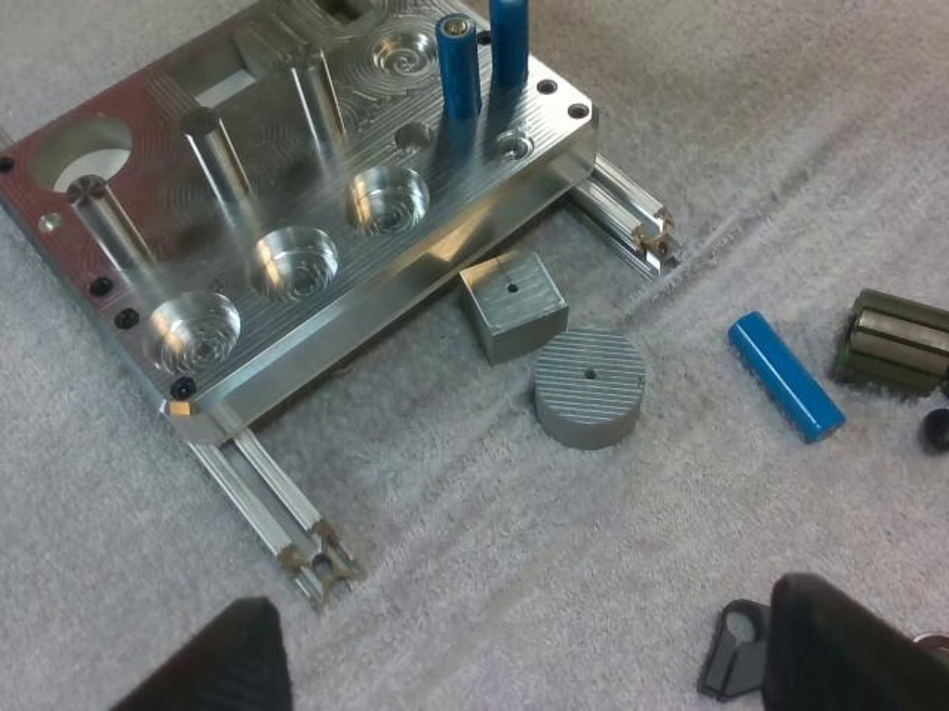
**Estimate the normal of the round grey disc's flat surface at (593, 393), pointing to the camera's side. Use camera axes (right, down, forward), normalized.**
x=-0.09, y=-0.48, z=-0.87

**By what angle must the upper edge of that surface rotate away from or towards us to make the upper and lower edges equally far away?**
Turn it towards us by 26 degrees

